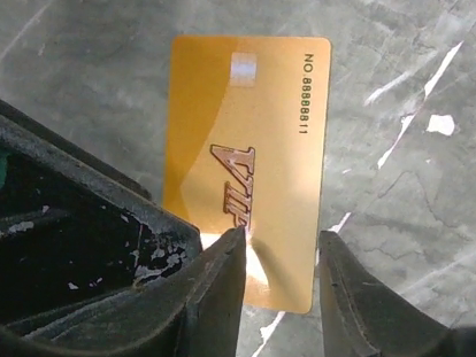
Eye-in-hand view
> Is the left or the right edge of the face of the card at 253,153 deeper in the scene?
the left edge
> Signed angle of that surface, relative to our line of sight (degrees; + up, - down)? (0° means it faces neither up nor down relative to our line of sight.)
0
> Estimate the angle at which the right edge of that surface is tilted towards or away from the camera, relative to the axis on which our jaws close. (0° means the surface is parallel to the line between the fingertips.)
16° towards the camera
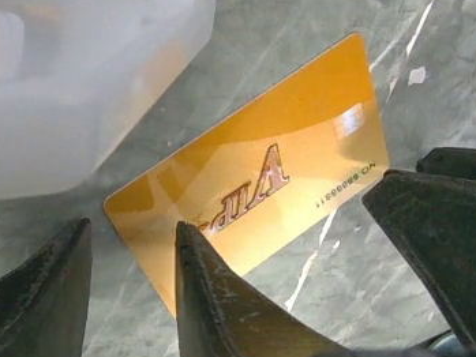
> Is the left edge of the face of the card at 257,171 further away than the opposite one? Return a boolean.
false
